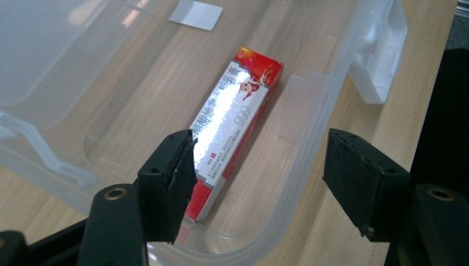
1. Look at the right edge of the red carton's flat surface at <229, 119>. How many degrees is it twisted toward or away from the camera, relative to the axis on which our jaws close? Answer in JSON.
{"direction": "toward", "degrees": 1}
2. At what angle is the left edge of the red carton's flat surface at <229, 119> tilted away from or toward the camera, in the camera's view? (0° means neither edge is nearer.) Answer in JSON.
{"direction": "away", "degrees": 3}
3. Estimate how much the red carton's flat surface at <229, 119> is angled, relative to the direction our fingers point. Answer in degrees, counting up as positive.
35
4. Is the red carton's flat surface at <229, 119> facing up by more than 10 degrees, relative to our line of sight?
Yes.
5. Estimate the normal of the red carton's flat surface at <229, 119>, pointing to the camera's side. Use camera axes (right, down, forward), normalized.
x=-0.02, y=-0.31, z=-0.95
